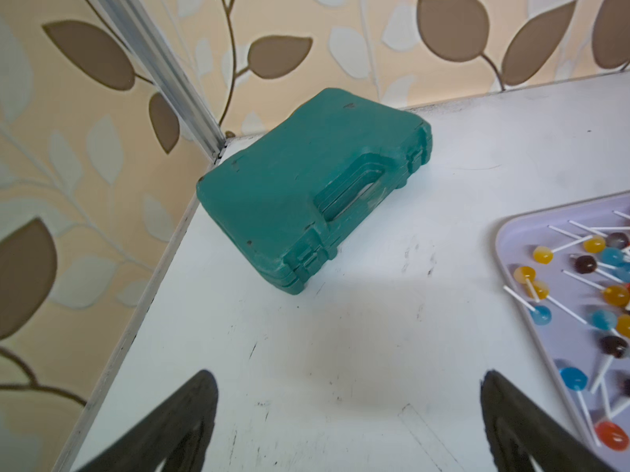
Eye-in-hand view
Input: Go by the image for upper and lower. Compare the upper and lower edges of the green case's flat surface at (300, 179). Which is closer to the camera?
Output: Lower.
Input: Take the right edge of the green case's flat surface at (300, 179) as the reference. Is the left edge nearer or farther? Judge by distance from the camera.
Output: Farther.
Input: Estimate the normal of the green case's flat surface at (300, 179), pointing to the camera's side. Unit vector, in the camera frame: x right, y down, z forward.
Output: [-0.29, -0.58, -0.76]
